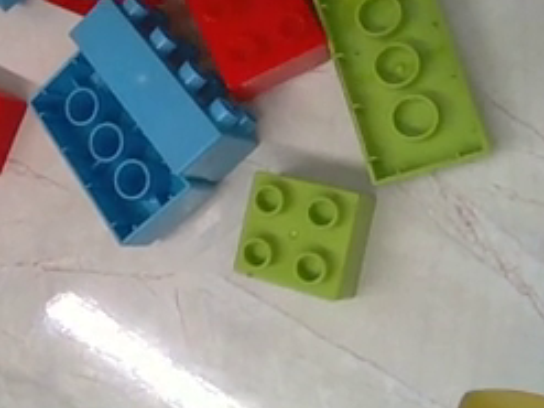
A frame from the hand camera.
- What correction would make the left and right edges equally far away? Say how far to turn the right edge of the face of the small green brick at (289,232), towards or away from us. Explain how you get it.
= Normal (right, down, forward): (-0.34, -0.06, -0.94)
Result: turn it 19 deg away from us
